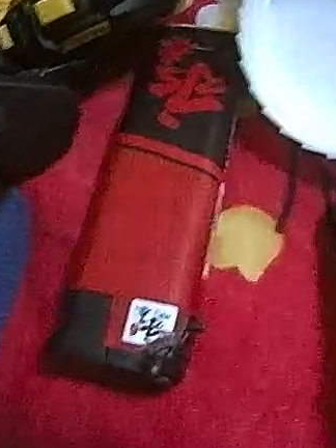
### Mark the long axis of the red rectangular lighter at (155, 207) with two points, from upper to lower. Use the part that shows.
(206, 25) and (104, 388)

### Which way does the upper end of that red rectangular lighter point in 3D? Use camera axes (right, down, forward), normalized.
x=0.22, y=-0.86, z=0.47

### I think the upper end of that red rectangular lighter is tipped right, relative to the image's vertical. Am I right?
Yep

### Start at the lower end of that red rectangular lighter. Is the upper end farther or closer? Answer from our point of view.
Farther

